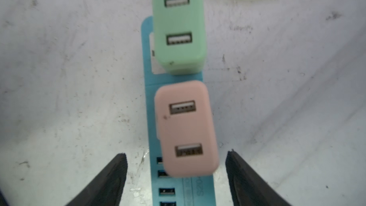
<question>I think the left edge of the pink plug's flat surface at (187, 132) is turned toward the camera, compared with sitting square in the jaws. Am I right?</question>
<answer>no</answer>
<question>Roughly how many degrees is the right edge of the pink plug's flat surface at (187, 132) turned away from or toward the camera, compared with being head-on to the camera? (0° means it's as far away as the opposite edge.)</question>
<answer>toward the camera by 3 deg</answer>
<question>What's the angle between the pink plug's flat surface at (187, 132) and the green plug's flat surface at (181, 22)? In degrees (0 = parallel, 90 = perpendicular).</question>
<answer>2 deg</answer>
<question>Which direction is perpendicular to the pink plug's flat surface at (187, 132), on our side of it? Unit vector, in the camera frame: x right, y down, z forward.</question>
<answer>(-0.08, 0.06, -1.00)</answer>
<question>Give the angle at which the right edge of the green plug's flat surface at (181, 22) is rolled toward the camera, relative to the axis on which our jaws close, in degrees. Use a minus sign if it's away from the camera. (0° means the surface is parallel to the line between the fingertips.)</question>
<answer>7</answer>
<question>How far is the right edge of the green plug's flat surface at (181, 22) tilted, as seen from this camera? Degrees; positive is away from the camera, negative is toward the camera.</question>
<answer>-5</answer>
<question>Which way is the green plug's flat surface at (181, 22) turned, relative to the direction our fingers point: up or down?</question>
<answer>up</answer>
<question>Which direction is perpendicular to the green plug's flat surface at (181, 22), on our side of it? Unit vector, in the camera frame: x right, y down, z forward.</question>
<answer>(-0.06, 0.08, -1.00)</answer>
